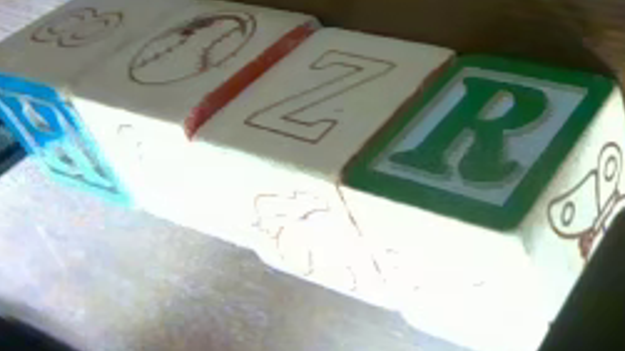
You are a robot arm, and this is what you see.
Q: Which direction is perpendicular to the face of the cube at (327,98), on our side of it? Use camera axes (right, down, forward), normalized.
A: x=-0.38, y=-0.69, z=-0.61
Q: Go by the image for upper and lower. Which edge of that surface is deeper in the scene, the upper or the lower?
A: upper
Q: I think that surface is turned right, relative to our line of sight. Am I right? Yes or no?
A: no
